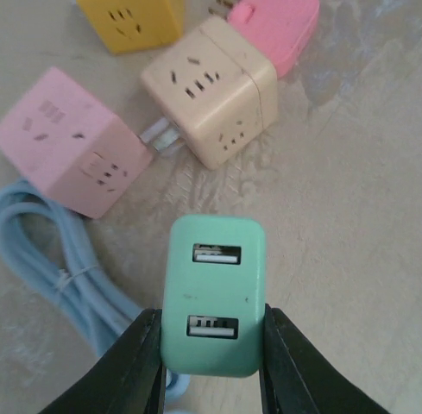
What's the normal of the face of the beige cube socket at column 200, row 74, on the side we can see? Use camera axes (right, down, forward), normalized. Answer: x=-0.18, y=-0.25, z=-0.95
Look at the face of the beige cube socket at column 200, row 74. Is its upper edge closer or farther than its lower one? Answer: farther
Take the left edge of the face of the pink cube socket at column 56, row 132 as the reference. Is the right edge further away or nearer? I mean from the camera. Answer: nearer
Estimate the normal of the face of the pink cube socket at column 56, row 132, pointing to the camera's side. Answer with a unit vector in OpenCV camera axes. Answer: x=-0.19, y=-0.26, z=-0.95
